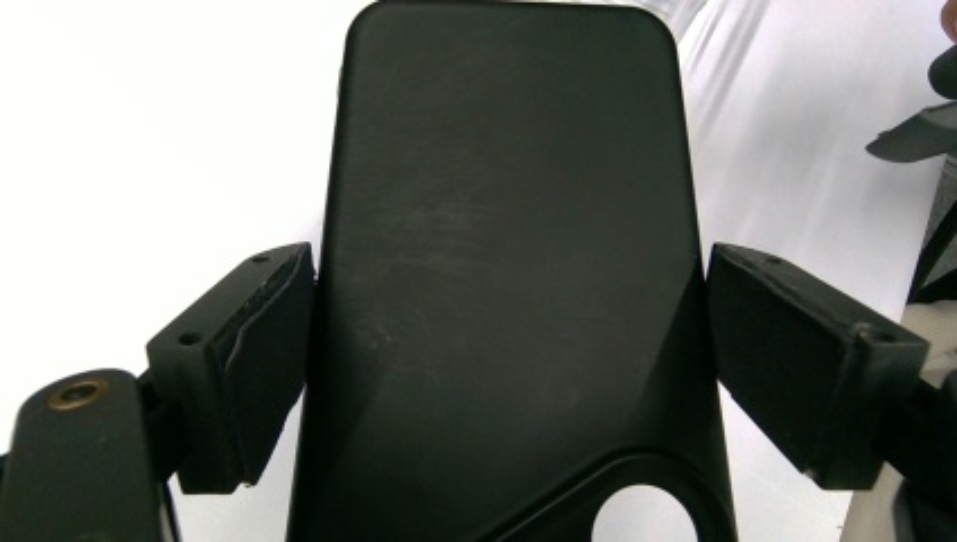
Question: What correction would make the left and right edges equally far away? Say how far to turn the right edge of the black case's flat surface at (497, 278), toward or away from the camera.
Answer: turn it 5° toward the camera

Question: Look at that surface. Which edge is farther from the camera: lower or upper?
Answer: upper

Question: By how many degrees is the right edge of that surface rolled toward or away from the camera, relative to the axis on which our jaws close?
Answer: 2° away

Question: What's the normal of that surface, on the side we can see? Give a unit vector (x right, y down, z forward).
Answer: (0.04, -0.27, -0.96)

